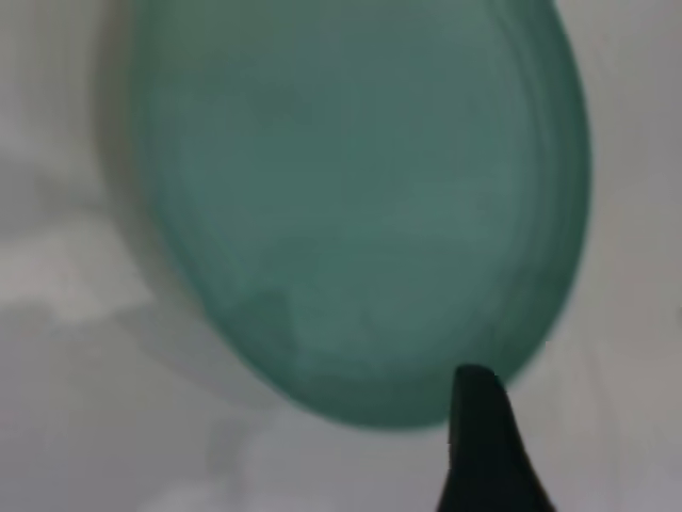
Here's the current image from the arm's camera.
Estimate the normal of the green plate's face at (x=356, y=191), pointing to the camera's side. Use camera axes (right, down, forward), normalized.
[0.52, -0.02, -0.85]
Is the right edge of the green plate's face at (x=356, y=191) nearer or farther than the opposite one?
farther
